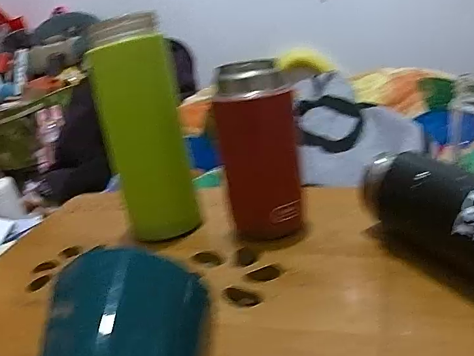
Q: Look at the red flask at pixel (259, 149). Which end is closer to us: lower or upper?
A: Upper.
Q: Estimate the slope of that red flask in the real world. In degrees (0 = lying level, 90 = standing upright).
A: 87 deg.
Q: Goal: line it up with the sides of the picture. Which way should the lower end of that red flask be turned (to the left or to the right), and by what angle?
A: Turn it 8 deg left.
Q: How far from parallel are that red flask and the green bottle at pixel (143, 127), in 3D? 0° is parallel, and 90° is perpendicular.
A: 2 deg.
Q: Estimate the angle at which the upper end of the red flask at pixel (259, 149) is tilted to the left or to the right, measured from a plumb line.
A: 0 deg.
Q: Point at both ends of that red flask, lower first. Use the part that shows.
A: (271, 239) and (245, 61)
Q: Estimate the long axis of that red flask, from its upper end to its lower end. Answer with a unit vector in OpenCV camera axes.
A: [0.15, 0.94, 0.30]
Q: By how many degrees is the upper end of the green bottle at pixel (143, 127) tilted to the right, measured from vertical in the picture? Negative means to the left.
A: -12
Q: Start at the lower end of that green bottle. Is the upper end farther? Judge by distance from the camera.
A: No.
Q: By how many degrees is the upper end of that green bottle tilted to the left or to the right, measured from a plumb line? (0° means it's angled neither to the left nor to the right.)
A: 1 deg right.
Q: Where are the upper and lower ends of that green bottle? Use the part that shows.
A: (120, 16) and (168, 239)
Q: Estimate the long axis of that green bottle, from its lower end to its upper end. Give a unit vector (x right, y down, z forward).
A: [-0.13, -0.94, -0.32]
